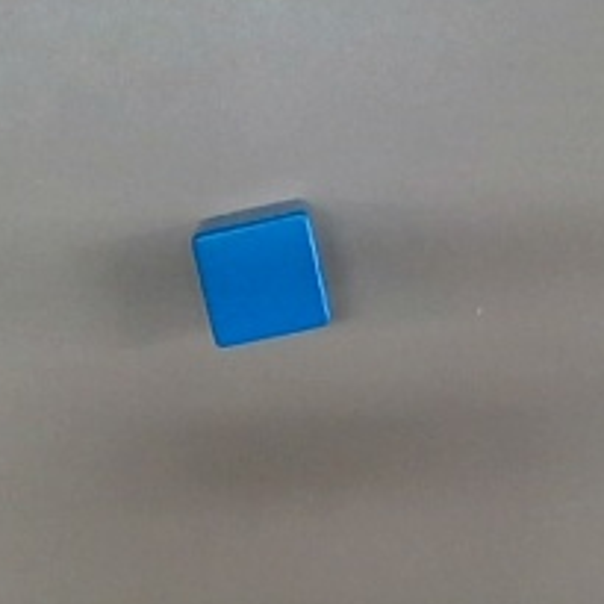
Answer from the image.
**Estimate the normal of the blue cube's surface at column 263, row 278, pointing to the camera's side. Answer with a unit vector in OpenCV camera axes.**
[0.02, 0.20, -0.98]

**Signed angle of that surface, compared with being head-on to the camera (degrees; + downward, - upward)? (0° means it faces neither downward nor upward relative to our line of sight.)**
10

